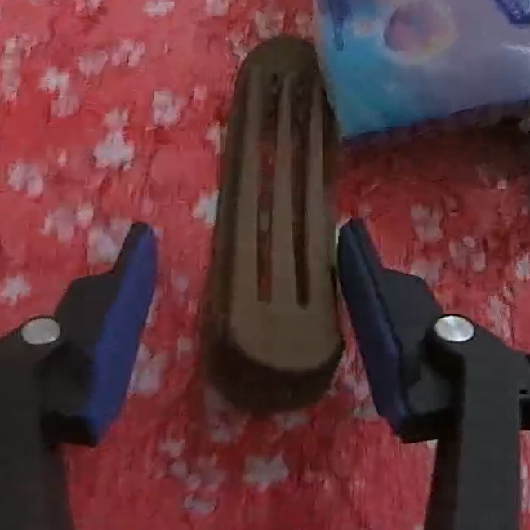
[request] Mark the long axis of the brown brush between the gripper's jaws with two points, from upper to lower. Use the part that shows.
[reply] x=282, y=36 and x=261, y=414
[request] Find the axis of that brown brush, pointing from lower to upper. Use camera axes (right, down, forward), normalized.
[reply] (0.06, -0.88, 0.47)
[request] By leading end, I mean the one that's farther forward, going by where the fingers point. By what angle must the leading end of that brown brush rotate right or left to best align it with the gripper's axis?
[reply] turn it 5 degrees left
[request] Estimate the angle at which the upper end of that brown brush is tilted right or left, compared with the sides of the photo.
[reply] 3 degrees right
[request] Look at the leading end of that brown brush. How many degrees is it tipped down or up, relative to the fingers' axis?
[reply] 30 degrees up
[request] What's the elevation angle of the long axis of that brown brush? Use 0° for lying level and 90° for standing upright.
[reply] 6 degrees
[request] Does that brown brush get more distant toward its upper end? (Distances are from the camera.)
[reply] yes
